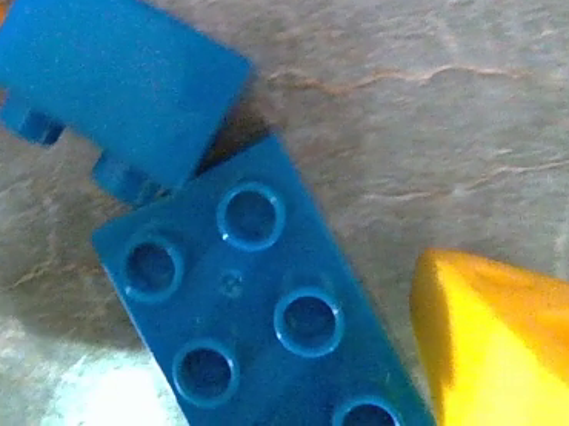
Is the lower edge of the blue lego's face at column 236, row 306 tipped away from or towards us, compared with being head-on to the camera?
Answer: away
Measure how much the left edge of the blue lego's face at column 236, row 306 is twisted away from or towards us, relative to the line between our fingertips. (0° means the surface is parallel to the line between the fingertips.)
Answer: 6° away
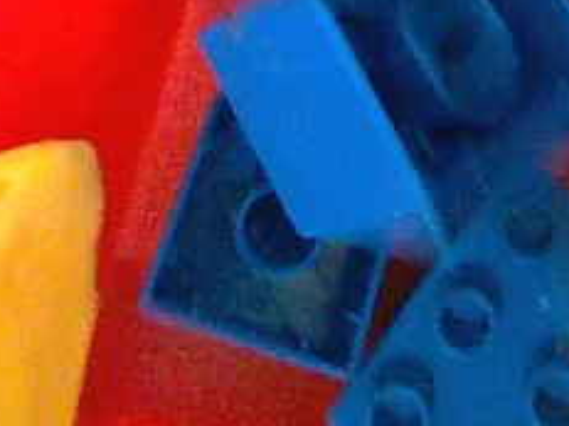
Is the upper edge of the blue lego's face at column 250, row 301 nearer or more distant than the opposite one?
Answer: nearer
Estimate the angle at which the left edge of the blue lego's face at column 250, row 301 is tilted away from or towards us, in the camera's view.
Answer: 10° away
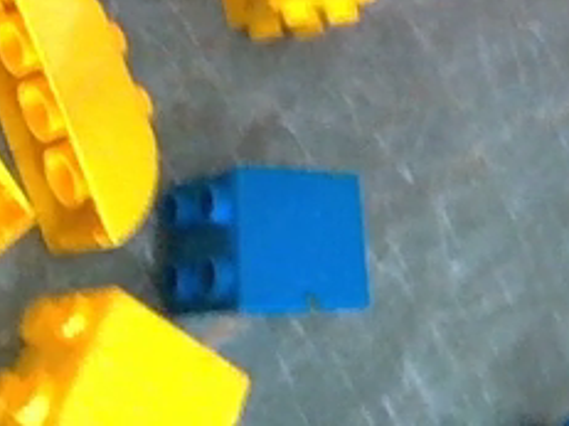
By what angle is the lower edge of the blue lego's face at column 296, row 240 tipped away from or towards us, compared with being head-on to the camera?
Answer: 6° towards
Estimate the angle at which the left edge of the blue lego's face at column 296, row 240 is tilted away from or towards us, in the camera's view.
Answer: 38° towards
